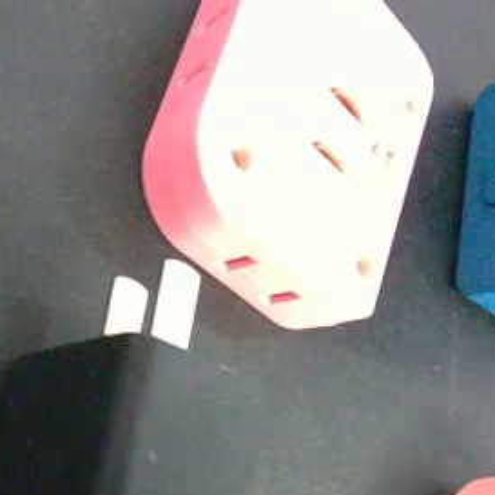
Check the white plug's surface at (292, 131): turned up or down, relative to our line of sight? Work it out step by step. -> Normal (right, down, forward): x=0.71, y=-0.19, z=-0.68
Result: Up
